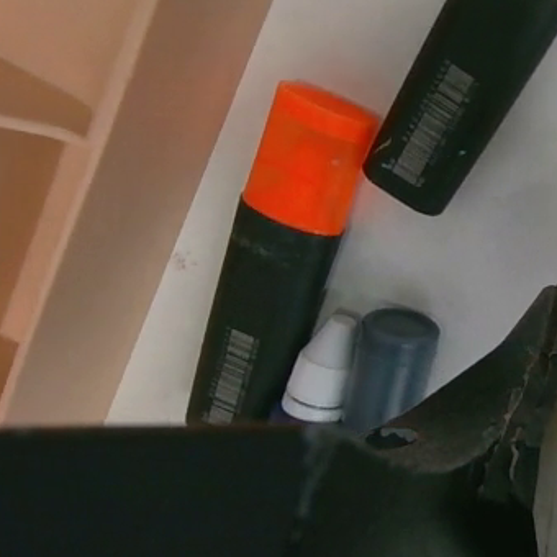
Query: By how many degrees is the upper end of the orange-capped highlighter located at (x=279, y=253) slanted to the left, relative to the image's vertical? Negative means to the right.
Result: -17
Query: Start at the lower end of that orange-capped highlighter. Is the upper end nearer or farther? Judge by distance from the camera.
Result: Nearer.
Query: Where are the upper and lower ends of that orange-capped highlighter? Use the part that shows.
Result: (x=328, y=92) and (x=227, y=427)
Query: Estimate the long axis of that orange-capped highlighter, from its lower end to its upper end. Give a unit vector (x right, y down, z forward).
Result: (0.22, -0.86, -0.45)
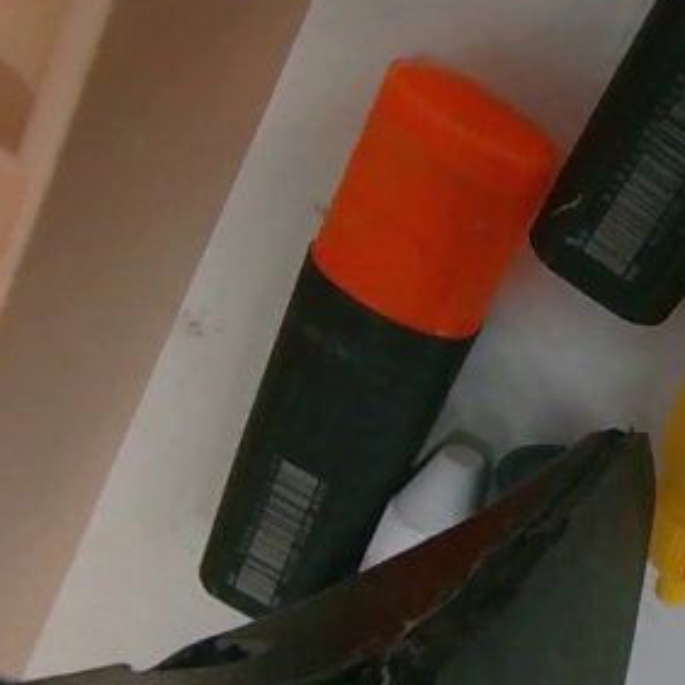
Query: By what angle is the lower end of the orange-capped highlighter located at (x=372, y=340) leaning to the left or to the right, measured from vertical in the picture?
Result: Left by 25°.
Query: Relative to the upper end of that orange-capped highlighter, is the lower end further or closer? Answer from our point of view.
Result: Further.
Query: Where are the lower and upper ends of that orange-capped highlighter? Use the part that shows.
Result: (x=243, y=611) and (x=491, y=91)
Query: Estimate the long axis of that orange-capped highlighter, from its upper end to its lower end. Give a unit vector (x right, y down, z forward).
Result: (-0.32, 0.76, 0.57)
